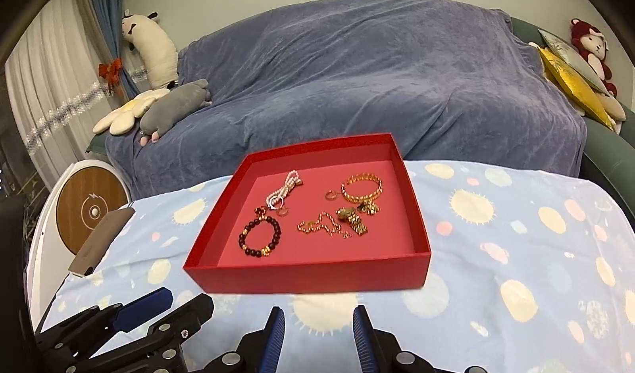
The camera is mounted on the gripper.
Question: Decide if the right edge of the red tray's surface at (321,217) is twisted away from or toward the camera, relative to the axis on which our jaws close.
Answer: toward

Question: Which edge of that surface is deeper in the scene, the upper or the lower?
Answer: upper

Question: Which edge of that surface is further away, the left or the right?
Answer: left

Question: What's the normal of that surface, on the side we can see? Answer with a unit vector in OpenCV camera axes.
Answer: x=-0.21, y=-0.80, z=-0.56

